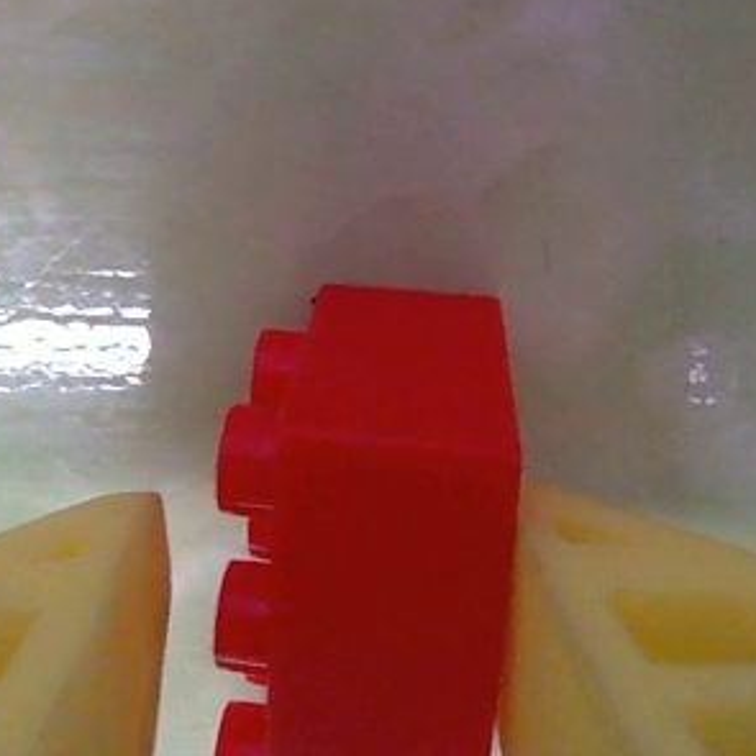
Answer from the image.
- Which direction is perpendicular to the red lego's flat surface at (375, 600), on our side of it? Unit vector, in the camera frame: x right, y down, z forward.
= (-0.05, 0.44, -0.89)
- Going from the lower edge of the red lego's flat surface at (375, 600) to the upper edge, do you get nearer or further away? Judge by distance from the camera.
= Nearer.
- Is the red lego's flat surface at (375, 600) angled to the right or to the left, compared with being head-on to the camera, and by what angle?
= 4 deg left.
